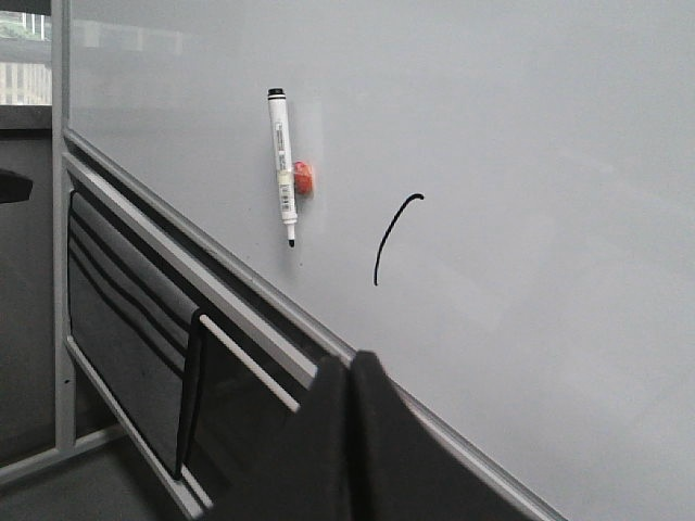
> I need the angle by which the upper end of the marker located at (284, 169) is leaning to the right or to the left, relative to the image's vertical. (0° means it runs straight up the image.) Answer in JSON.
{"direction": "left", "degrees": 5}
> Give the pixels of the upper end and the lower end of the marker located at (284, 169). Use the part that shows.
(276, 88) and (291, 247)
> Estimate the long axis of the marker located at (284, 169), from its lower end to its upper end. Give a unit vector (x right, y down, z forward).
x=-0.07, y=-0.98, z=-0.20
